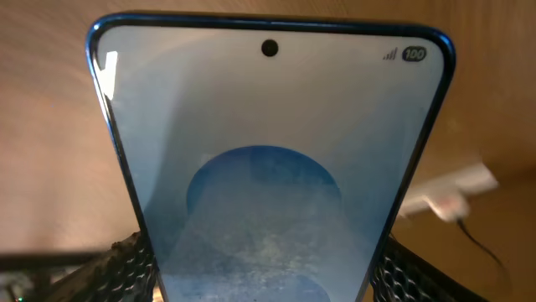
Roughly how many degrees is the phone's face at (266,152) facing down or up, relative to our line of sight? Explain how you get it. Normal (right, down, forward): [-0.03, 0.49, -0.87]
Result: 29 degrees down
